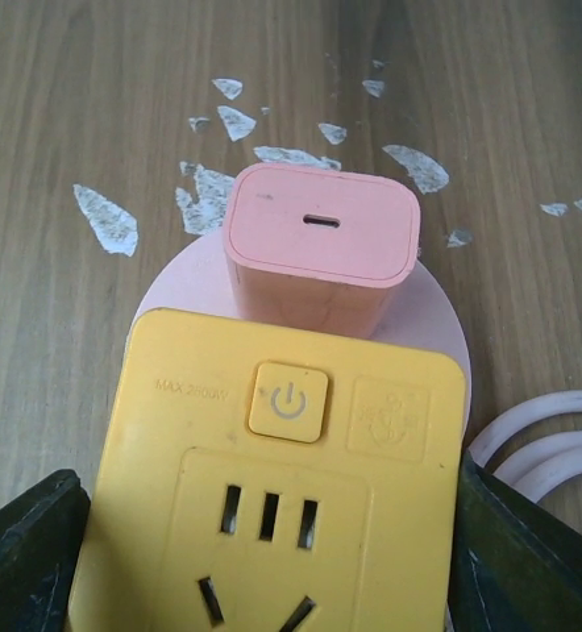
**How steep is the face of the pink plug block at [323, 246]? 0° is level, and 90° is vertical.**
2°.

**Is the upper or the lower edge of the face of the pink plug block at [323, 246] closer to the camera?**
The lower edge.

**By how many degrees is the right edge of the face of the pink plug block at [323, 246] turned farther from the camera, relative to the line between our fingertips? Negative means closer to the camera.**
0

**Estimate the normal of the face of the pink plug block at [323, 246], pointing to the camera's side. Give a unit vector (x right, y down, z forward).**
(0.05, -0.30, -0.95)

